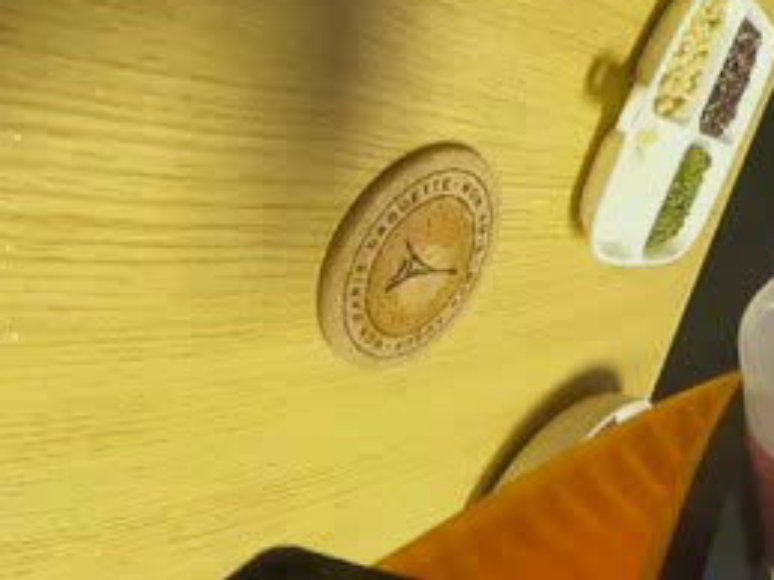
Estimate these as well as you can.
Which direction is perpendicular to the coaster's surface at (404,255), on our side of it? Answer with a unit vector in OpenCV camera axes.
(0.71, 0.38, -0.59)

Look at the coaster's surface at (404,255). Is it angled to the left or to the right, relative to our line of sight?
Right.

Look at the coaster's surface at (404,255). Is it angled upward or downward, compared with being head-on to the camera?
Down.

